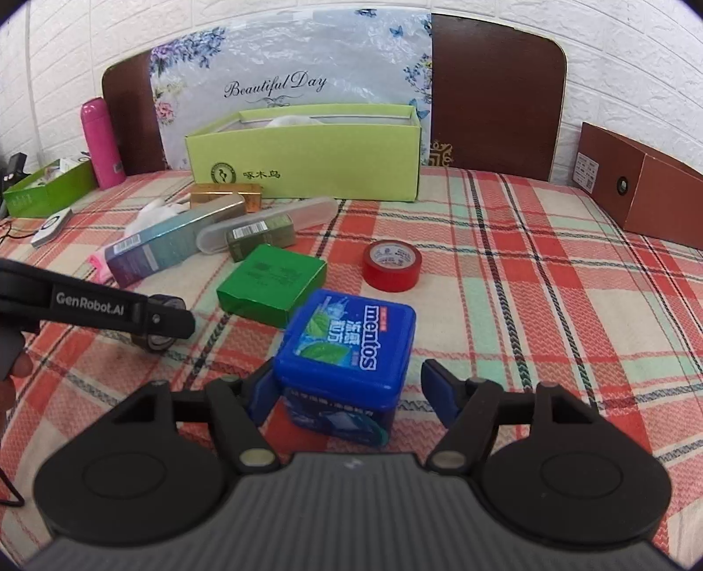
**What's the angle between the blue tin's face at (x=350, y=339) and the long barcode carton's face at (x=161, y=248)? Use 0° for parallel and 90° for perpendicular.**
82°.

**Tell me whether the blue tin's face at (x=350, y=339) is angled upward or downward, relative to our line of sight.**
Up.

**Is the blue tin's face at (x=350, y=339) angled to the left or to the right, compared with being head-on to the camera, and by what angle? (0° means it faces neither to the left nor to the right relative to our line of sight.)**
1° left.

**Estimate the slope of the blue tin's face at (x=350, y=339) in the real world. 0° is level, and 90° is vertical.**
1°.

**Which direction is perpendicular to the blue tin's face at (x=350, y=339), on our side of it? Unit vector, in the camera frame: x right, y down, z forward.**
[-0.01, -0.76, -0.65]

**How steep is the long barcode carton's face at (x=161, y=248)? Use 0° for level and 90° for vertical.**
81°.

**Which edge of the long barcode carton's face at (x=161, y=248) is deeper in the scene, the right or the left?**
Right.

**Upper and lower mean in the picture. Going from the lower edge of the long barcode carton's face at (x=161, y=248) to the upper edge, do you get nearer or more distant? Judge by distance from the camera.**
Nearer.

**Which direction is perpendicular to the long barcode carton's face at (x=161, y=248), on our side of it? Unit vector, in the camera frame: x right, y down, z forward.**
[0.60, 0.62, -0.51]

